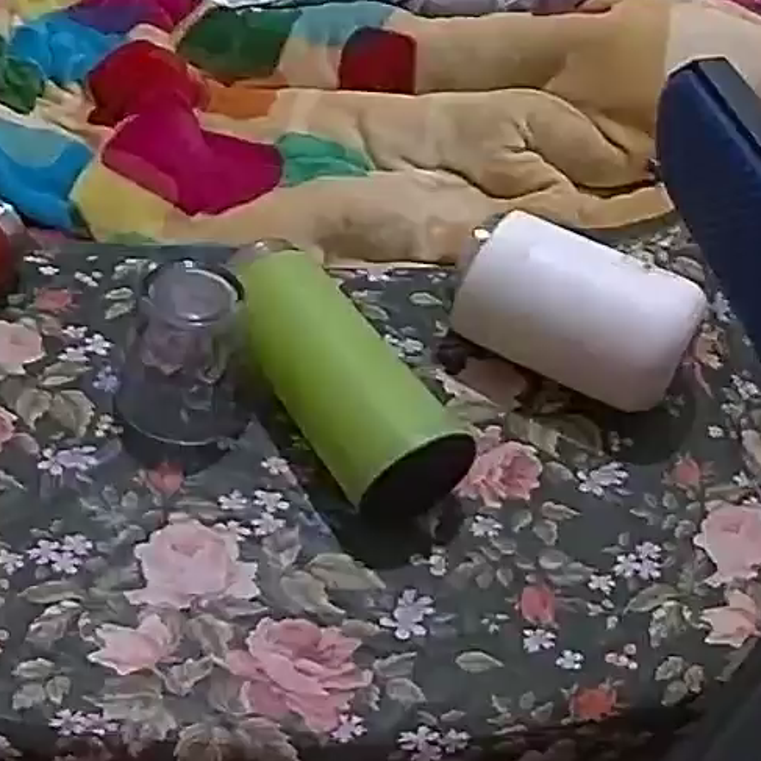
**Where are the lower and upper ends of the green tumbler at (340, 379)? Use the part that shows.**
(436, 506) and (247, 247)

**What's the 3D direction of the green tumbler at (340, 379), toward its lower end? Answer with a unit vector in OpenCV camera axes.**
(0.51, 0.69, -0.51)

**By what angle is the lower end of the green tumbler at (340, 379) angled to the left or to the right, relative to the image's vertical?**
36 degrees right

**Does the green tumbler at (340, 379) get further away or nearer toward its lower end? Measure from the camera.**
nearer

